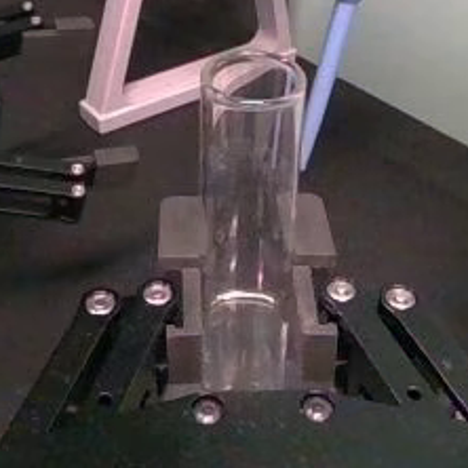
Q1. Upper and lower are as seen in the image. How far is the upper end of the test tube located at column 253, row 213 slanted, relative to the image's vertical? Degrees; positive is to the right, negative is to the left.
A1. 1

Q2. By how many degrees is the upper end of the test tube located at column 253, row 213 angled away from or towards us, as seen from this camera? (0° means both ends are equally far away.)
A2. 30° towards us

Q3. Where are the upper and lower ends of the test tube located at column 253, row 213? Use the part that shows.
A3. column 257, row 51 and column 249, row 393

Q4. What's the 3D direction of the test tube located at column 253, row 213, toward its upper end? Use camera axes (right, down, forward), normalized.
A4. (0.02, -0.86, -0.50)

